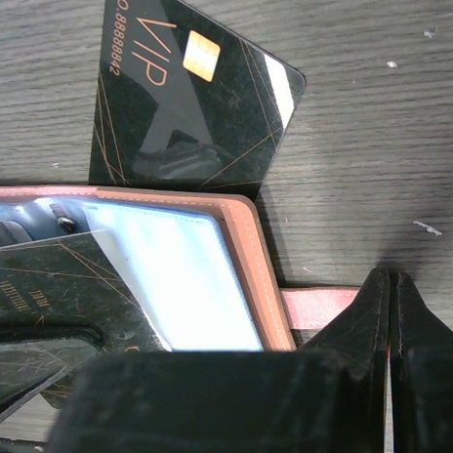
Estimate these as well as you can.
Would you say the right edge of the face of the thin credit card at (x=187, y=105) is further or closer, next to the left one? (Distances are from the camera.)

Closer.

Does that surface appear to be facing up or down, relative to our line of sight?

Down.

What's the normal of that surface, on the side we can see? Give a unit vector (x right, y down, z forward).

x=-0.45, y=0.56, z=-0.70

